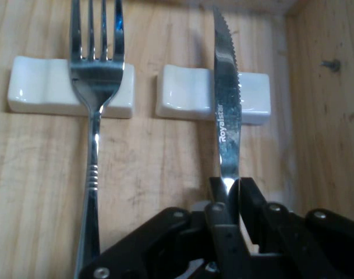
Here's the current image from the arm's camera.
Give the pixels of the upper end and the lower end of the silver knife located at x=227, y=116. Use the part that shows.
x=223, y=6 and x=230, y=222

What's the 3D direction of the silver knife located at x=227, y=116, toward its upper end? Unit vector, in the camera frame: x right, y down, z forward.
[0.03, -0.92, 0.39]

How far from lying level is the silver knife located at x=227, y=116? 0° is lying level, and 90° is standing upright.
4°.

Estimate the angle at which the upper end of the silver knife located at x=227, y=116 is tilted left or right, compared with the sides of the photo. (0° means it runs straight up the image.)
2° left.

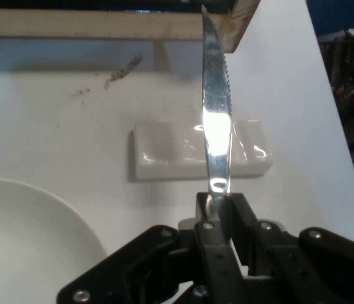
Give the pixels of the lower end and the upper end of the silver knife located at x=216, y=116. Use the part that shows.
x=222, y=221 and x=211, y=4

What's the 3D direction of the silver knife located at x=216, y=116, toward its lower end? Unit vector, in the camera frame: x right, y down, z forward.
[0.02, 0.95, -0.30]

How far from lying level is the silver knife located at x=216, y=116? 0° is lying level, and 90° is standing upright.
7°.

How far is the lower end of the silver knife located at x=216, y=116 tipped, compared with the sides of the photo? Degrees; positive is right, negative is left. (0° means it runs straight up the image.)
3

